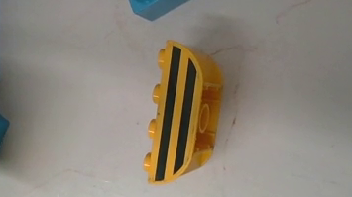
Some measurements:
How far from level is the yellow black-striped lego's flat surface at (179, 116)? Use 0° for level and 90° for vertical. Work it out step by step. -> Normal (right, down, forward): [-0.37, -0.02, -0.93]
Up: [-0.37, -0.02, -0.93]
Result: 0 degrees
